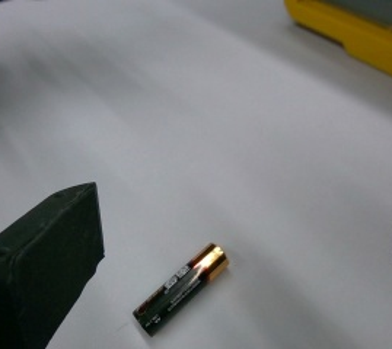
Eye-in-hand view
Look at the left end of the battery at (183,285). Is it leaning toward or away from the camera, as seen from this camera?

toward

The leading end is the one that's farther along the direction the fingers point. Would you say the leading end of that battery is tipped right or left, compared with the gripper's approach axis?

right

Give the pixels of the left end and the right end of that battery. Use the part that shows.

(139,324) and (222,250)

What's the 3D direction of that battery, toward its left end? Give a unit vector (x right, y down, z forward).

[-0.75, 0.54, -0.38]

